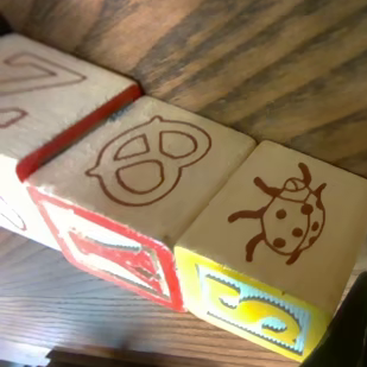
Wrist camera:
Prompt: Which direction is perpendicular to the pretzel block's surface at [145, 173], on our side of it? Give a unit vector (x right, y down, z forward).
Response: x=-0.17, y=-0.58, z=-0.80

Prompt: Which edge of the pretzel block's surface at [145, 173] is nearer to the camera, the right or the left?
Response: The right edge.

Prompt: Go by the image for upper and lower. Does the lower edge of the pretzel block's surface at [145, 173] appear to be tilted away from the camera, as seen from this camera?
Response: Nope.

